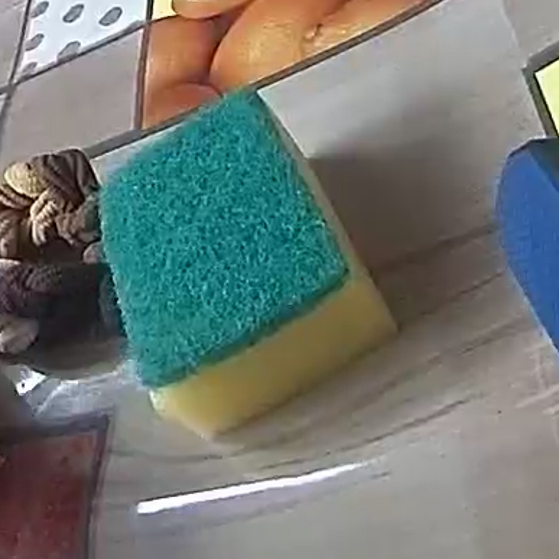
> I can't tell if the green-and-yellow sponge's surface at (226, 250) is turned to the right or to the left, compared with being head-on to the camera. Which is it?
left
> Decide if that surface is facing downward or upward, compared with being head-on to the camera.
up
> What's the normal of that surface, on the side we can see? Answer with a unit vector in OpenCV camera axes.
(-0.48, -0.44, -0.76)
